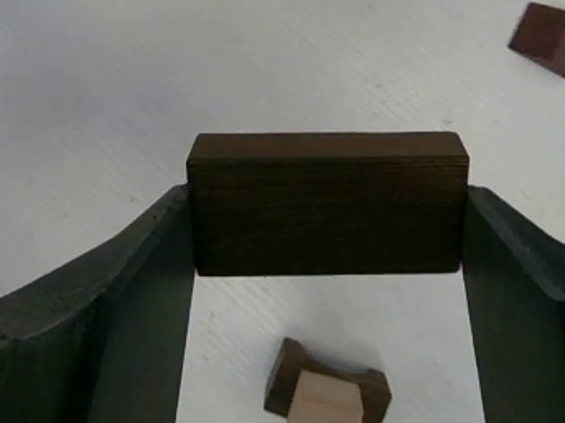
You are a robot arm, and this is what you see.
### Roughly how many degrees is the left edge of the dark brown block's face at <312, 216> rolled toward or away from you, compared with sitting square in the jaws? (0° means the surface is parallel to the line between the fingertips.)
2° toward me

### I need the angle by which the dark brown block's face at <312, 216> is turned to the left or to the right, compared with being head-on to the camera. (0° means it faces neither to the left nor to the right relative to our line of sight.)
0°

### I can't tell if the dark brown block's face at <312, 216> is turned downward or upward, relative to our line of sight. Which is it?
downward

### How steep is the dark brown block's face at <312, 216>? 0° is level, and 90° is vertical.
17°

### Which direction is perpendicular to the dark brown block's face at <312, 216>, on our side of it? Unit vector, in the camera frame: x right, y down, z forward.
x=-0.04, y=0.45, z=-0.89

